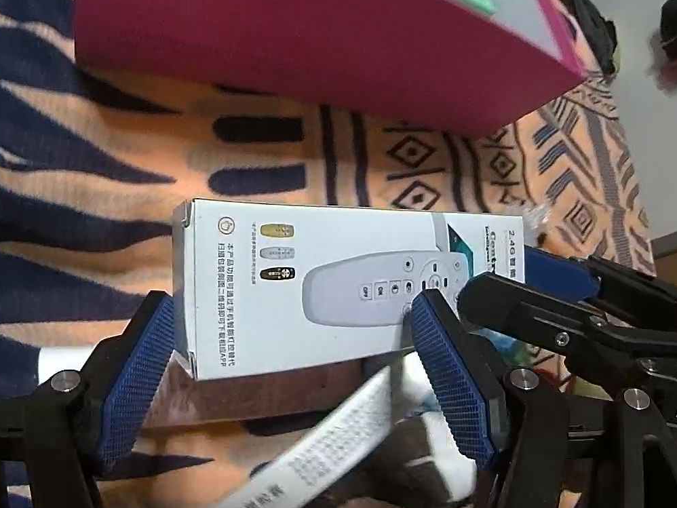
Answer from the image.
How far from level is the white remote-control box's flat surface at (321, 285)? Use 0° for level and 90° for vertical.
10 deg.
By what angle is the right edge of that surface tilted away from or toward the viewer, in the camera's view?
32 deg away.
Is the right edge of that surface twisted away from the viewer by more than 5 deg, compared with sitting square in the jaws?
Yes.
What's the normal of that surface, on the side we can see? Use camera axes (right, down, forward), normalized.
(0.56, -0.01, -0.83)
